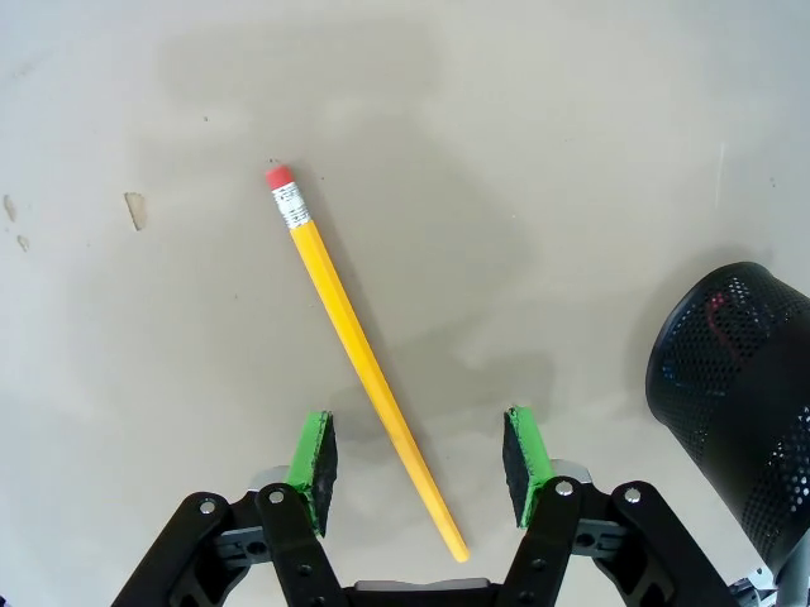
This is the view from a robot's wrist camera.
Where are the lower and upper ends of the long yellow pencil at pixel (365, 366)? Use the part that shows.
(465, 560) and (274, 168)

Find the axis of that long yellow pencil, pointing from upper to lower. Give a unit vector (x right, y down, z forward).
x=0.34, y=0.85, z=0.40

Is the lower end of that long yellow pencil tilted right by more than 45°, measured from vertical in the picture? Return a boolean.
False

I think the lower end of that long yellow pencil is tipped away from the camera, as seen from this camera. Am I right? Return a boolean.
True

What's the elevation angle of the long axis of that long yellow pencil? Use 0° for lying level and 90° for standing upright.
0°.

